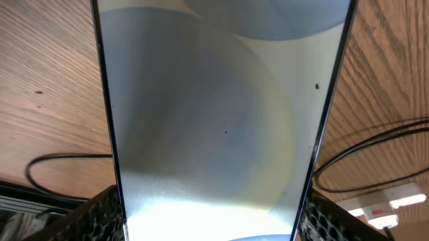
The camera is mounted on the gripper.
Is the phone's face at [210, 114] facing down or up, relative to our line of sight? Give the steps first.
Normal (right, down, forward): (-0.02, 0.36, -0.93)
Result: down
